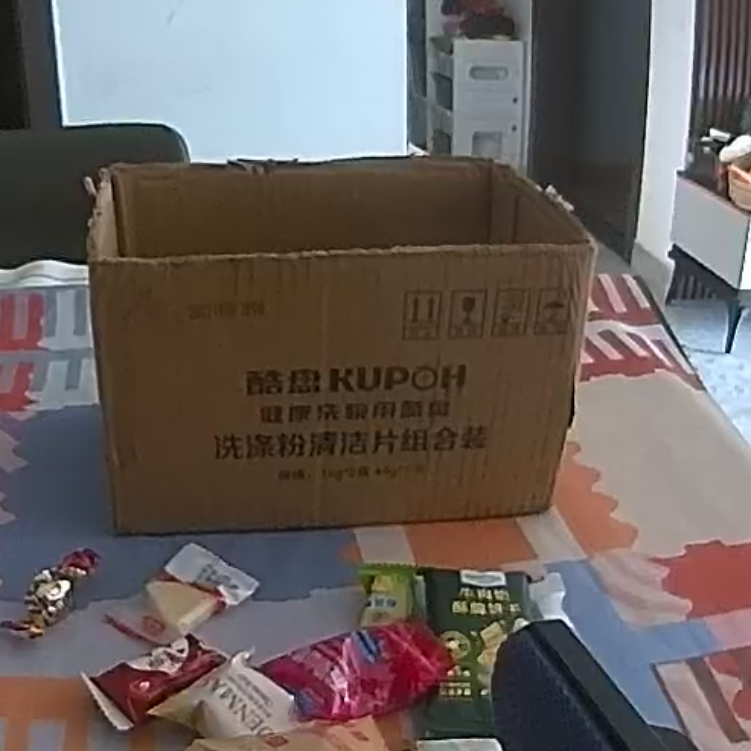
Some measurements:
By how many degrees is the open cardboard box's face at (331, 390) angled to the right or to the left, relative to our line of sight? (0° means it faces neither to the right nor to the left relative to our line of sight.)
To the right by 9°
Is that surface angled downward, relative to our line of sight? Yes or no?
Yes
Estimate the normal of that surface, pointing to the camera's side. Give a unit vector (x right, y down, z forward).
[0.17, 0.50, -0.85]
